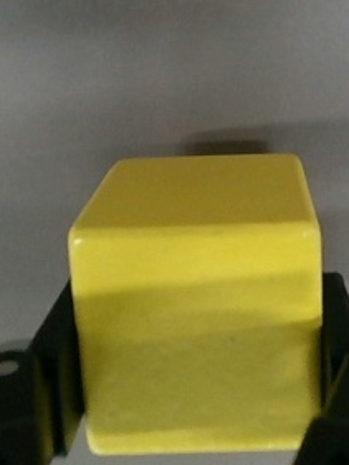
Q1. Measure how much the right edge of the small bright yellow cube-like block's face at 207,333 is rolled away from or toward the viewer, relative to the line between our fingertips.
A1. toward by 2°

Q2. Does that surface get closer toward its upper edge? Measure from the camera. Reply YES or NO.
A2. YES

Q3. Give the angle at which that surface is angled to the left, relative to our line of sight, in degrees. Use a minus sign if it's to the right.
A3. 5

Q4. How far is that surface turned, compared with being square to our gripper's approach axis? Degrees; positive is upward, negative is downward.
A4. -1

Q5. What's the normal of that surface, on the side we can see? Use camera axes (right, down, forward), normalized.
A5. [-0.13, 0.37, -0.92]

